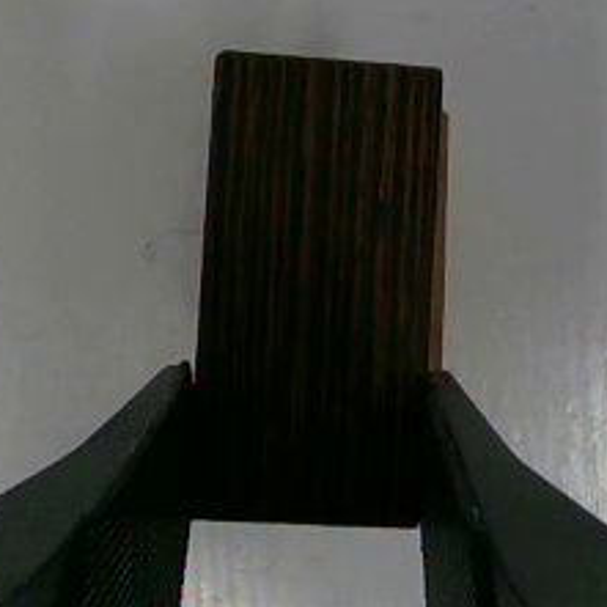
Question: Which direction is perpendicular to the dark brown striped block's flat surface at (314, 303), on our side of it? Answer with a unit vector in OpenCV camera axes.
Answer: [0.03, -0.02, -1.00]

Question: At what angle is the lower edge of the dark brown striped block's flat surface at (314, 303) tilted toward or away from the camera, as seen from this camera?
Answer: Toward the camera by 1 degree.

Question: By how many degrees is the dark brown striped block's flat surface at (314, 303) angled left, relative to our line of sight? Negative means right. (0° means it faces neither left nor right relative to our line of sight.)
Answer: -2

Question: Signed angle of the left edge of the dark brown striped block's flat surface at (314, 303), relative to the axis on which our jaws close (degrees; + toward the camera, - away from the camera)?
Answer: 4

